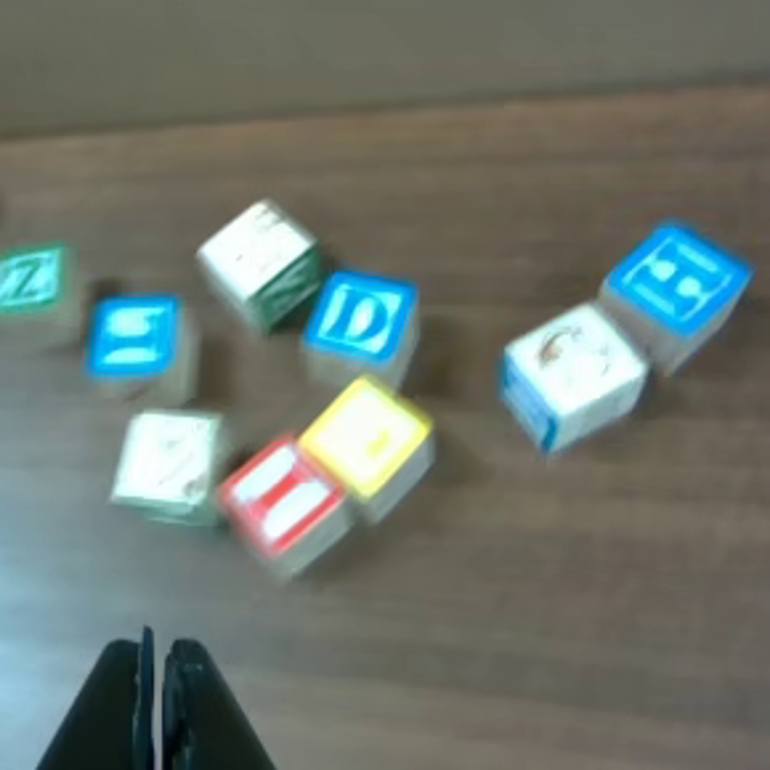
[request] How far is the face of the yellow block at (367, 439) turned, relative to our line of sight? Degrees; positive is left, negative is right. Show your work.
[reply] Normal (right, down, forward): x=-0.06, y=-0.43, z=-0.90
Result: 5
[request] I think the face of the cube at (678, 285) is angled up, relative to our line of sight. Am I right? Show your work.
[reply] Normal (right, down, forward): x=-0.11, y=-0.44, z=-0.89
Result: Yes.
